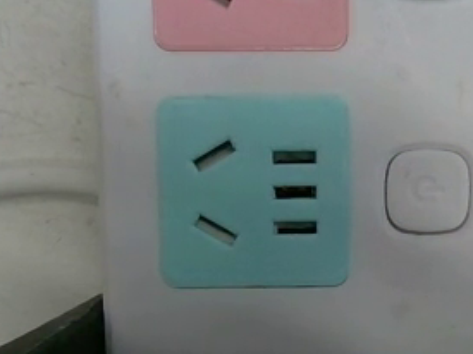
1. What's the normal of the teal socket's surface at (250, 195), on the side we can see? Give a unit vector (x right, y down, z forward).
(-0.13, 0.03, -0.99)
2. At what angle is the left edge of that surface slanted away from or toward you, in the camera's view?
7° away from me
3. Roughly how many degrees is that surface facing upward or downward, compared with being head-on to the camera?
3° downward
